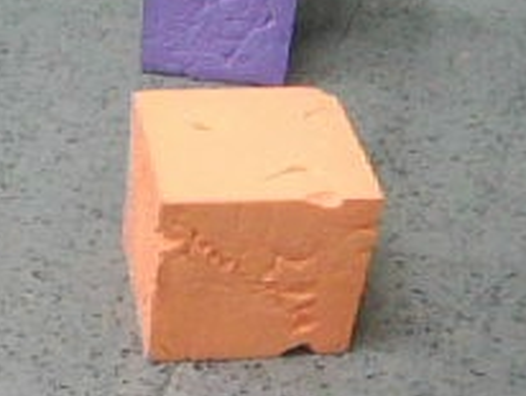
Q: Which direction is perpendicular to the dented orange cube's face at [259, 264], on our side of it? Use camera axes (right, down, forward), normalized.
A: (0.22, 0.58, -0.79)
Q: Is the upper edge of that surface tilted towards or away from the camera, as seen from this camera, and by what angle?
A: towards by 39°
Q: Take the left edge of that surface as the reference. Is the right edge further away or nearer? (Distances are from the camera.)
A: further away
